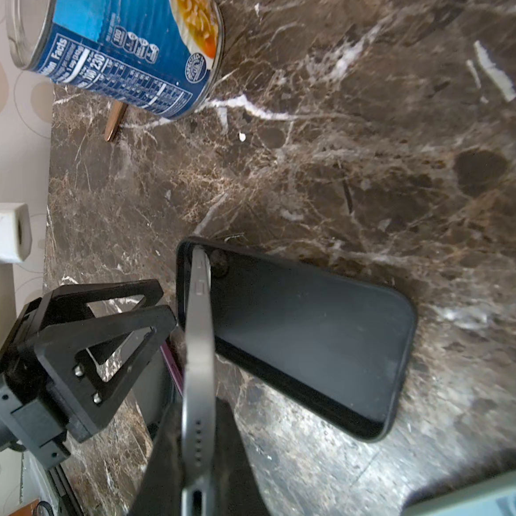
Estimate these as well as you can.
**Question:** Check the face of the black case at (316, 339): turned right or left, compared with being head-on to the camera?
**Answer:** Left.

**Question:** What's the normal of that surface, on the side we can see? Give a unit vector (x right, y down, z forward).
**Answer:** [-0.55, 0.05, -0.83]

